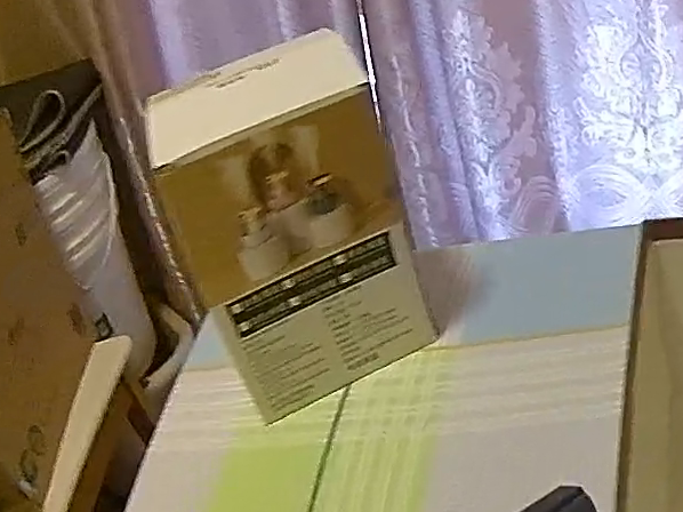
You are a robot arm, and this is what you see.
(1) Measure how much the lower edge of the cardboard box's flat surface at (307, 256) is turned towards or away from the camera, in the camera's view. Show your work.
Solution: Normal (right, down, forward): [0.27, 0.46, -0.85]
Result: Away by 28°.
